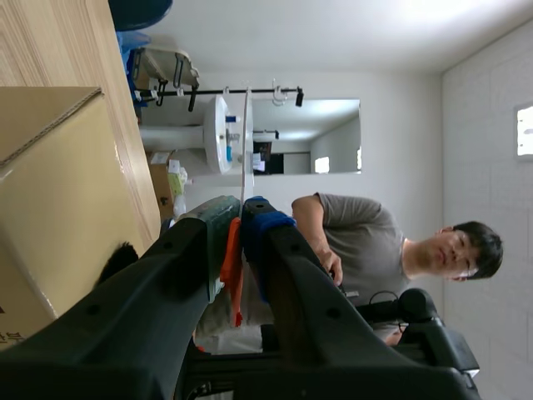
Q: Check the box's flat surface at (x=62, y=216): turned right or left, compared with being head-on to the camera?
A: right
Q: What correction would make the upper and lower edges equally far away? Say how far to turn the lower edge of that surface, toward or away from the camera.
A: turn it 2 deg away from the camera
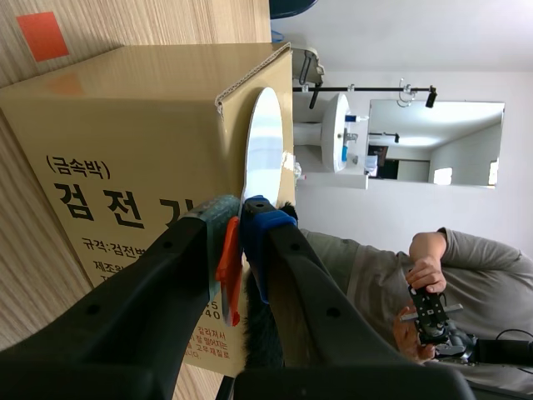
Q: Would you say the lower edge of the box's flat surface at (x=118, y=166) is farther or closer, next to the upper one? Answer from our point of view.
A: farther
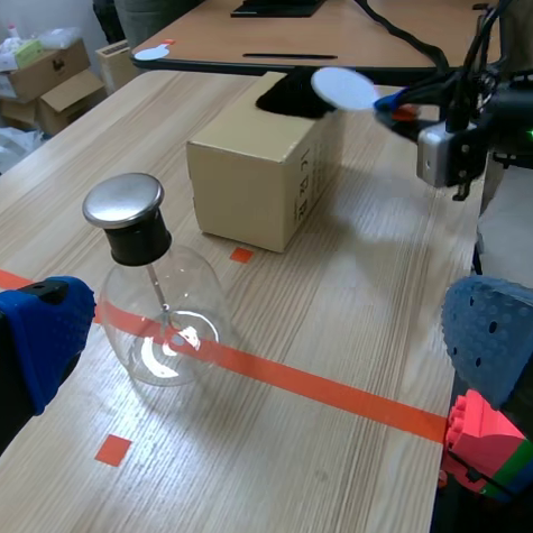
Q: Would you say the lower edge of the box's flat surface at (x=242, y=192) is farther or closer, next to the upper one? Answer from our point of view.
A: farther
